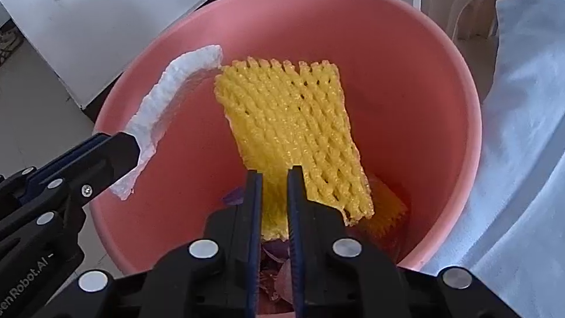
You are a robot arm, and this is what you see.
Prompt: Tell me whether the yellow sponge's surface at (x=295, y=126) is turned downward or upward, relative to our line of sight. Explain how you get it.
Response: Normal (right, down, forward): (0.28, -0.37, -0.89)
Result: Up.

